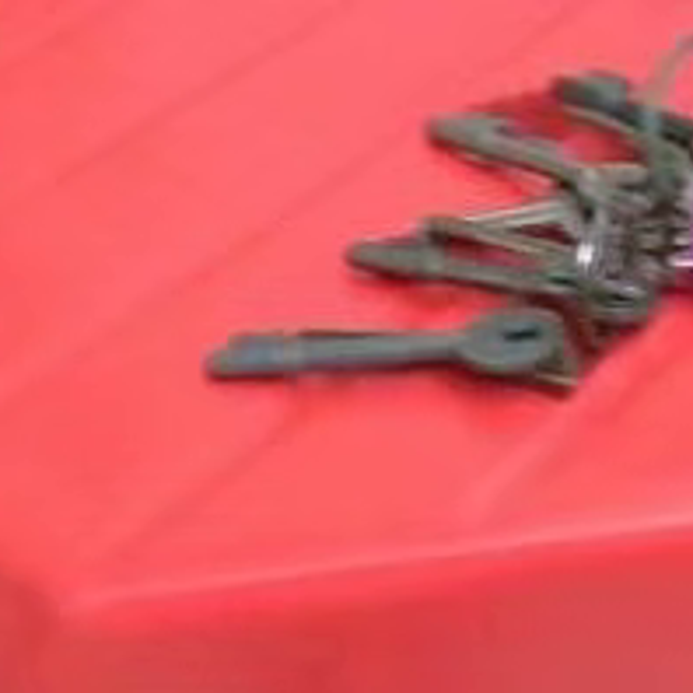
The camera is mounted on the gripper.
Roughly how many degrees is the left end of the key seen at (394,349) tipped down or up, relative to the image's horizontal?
2 degrees down
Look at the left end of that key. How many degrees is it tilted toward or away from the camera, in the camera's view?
3 degrees away from the camera
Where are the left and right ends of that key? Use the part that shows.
(207,357) and (578,343)
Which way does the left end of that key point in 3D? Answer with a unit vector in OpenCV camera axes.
(-0.99, 0.05, 0.09)
